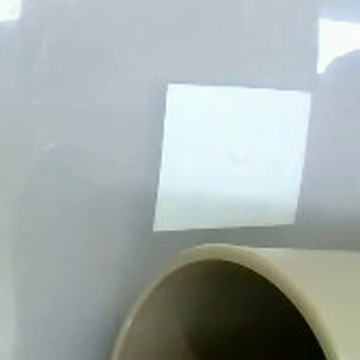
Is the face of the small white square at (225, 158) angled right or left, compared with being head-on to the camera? Right.
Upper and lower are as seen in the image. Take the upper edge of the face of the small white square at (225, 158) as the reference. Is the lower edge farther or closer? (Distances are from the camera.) Farther.
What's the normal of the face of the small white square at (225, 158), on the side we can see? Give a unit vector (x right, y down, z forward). [0.53, 0.30, -0.79]
